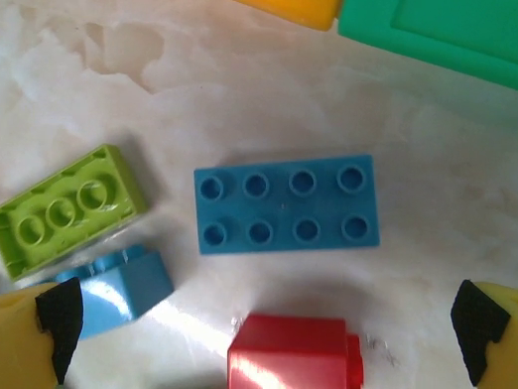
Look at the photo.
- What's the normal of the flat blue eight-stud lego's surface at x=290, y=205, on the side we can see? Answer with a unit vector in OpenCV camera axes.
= x=-0.19, y=0.04, z=-0.98
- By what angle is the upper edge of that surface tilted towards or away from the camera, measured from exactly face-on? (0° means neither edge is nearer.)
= 4 degrees towards.
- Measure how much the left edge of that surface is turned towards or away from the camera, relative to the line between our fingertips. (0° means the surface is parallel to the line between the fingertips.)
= 11 degrees away.
